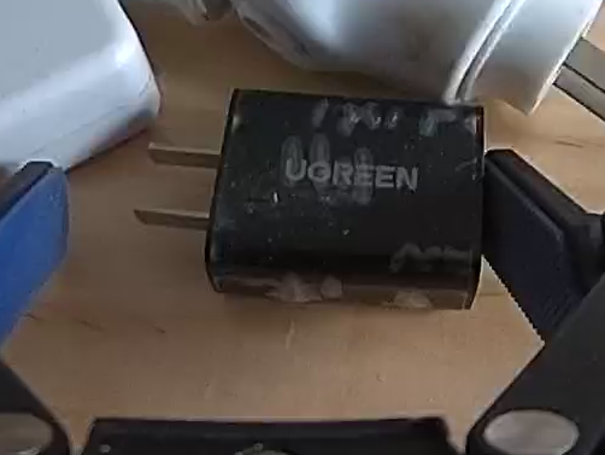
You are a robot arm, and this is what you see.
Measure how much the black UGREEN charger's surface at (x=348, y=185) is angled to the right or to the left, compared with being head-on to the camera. left by 1°
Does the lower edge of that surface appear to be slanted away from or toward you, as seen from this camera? toward
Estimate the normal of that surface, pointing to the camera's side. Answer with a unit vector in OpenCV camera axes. x=-0.06, y=-0.35, z=-0.93
